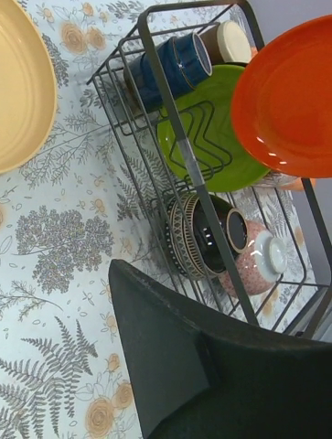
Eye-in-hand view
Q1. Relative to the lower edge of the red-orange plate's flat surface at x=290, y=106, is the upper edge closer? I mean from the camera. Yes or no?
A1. yes

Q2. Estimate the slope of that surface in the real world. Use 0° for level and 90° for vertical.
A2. 77 degrees

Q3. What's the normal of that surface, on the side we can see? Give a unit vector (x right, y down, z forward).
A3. [-0.20, 0.53, -0.83]

